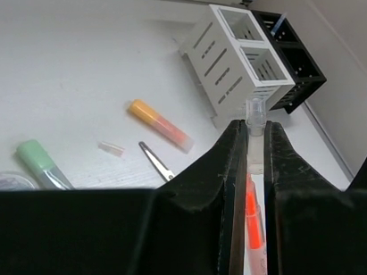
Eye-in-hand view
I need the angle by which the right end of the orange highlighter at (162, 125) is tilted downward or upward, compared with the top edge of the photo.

37 degrees downward.

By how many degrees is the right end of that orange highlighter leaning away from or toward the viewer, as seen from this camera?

4 degrees away from the viewer.

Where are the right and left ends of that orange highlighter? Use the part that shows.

(191, 147) and (132, 102)

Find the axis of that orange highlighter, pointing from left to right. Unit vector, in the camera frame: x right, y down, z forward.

[0.78, 0.61, 0.13]

